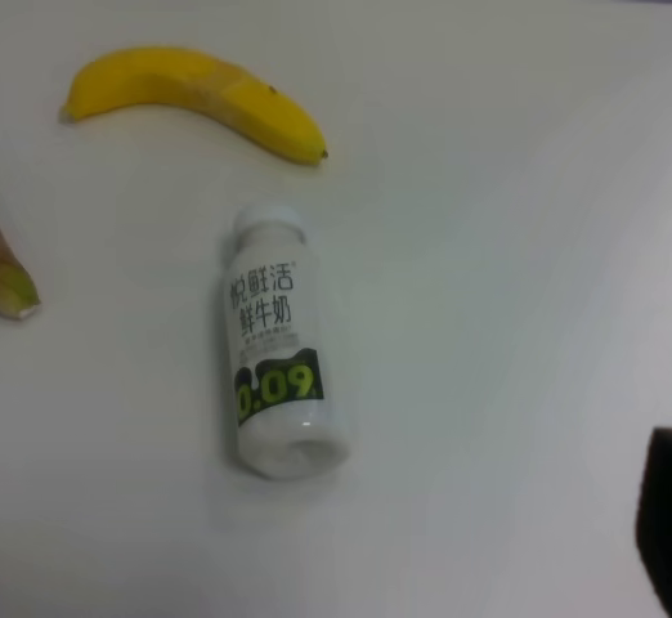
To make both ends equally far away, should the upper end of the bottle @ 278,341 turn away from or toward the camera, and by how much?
turn it toward the camera by 33°

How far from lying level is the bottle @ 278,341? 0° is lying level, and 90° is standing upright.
1°

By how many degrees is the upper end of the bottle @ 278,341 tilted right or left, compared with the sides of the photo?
left by 4°

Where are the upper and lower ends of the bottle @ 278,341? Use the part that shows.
269,204 and 287,478

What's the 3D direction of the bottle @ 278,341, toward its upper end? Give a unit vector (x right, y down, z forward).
(-0.10, -0.82, 0.56)

